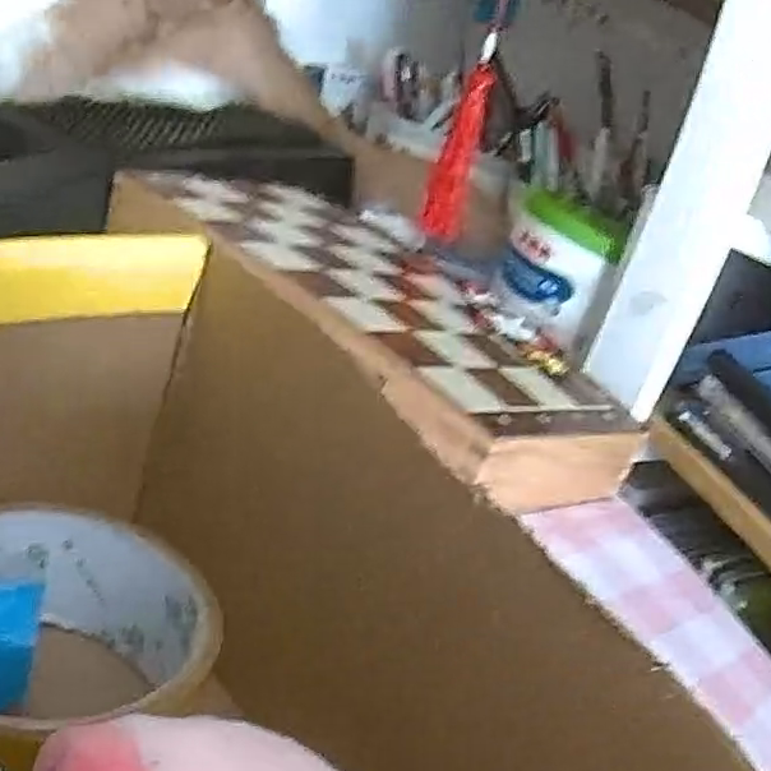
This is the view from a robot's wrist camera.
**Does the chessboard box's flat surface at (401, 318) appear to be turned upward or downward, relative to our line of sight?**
Upward

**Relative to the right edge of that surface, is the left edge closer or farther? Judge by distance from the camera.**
Closer

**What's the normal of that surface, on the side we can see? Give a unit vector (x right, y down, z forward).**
[0.35, -0.85, -0.40]

